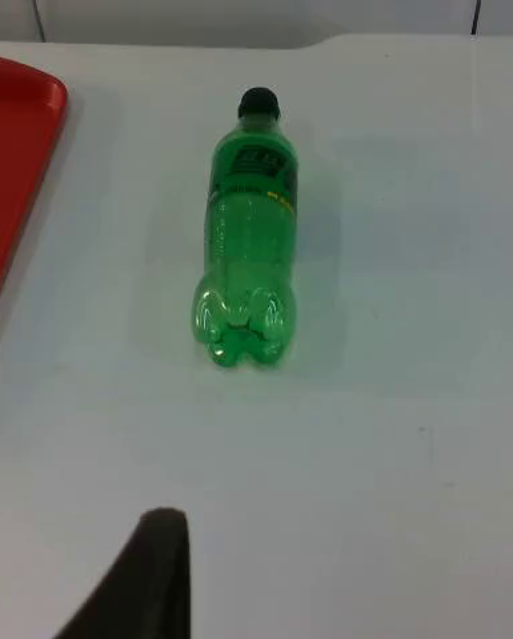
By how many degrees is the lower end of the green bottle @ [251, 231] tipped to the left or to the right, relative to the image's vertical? 2 degrees left
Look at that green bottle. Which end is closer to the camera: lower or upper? lower
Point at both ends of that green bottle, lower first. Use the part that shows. [245, 366] and [257, 88]
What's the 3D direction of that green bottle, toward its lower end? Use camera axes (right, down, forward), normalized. (-0.03, 0.81, -0.59)
